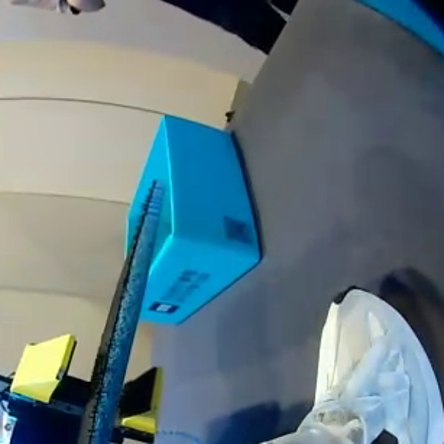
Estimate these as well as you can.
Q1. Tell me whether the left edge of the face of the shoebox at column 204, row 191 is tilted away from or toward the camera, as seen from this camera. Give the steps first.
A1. Normal (right, down, forward): x=0.48, y=-0.55, z=-0.68
Result: toward

